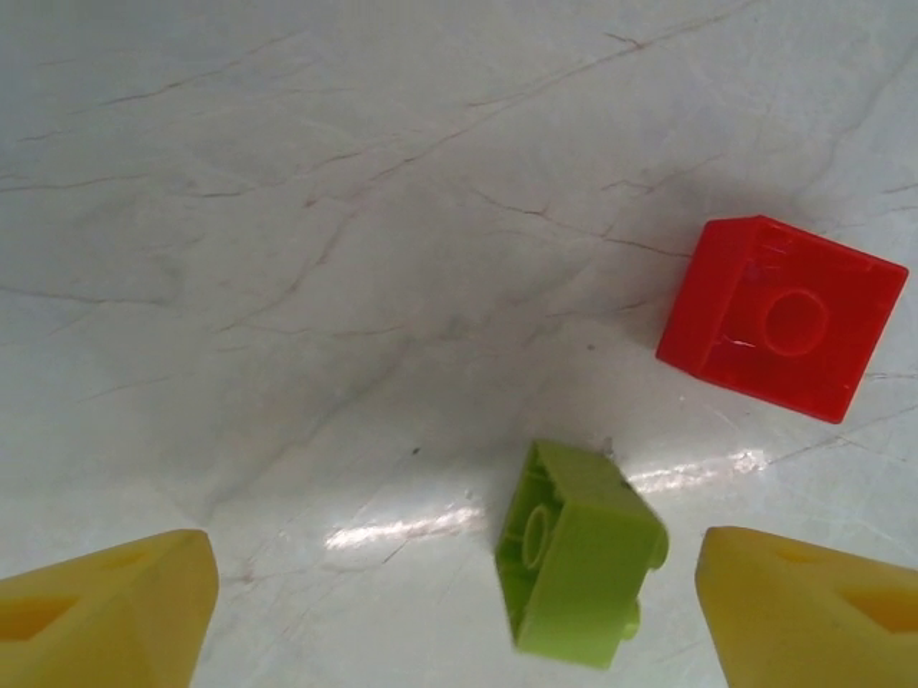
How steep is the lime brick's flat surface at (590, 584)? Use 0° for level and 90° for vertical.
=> 1 deg
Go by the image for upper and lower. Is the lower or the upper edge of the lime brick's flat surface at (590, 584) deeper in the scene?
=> Lower
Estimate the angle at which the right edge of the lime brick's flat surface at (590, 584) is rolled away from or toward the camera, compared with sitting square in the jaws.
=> Away by 2 deg
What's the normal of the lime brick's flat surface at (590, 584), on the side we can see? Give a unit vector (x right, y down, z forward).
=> (0.04, 0.19, -0.98)
